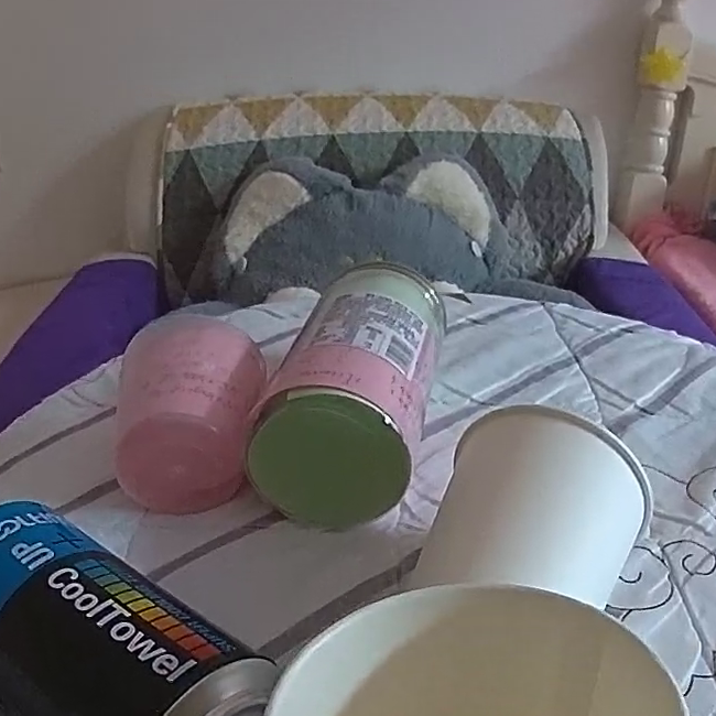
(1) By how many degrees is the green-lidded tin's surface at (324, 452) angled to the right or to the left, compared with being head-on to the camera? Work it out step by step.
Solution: Normal (right, down, forward): (-0.17, 0.41, -0.90)
Result: 14 deg to the left
